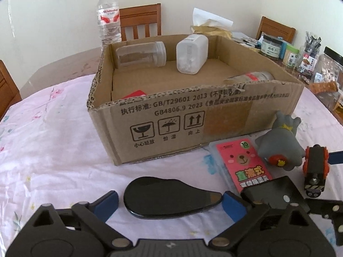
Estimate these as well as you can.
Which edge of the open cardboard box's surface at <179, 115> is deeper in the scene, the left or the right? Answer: Right
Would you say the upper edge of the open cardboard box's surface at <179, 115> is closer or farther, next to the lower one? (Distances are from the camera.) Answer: Closer
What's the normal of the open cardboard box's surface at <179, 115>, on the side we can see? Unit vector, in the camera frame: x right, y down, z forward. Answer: (0.29, 0.65, -0.70)
